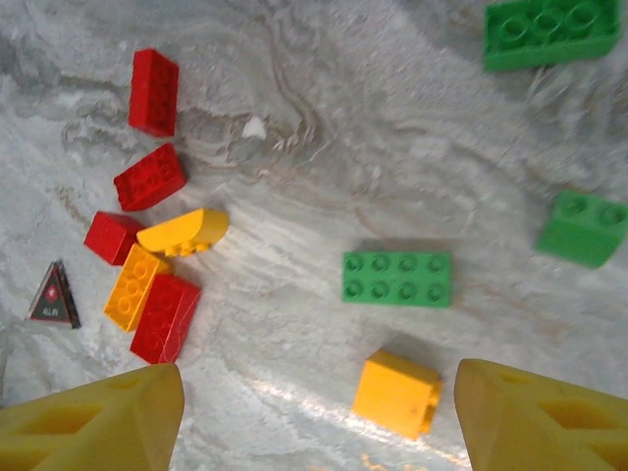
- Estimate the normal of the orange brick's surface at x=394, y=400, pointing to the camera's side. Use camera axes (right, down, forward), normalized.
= (-0.39, -0.12, -0.91)
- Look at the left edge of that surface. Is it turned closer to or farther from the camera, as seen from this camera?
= farther
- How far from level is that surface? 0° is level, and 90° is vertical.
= 2°
